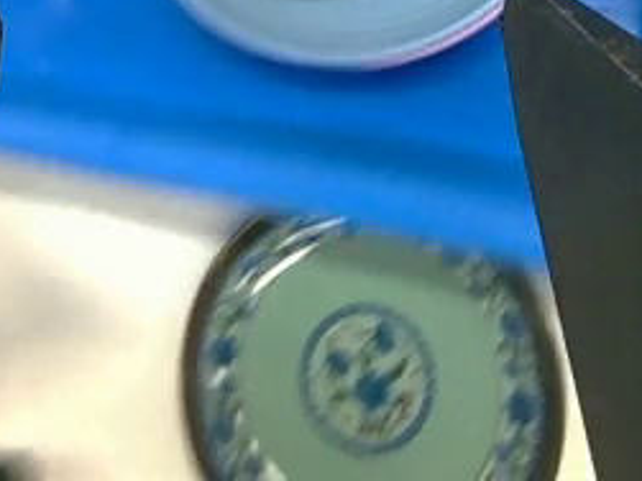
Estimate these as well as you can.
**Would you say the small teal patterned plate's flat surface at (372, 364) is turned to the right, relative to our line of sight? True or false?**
False

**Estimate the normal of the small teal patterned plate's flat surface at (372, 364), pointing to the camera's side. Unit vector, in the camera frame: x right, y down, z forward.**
(-0.29, -0.01, -0.96)

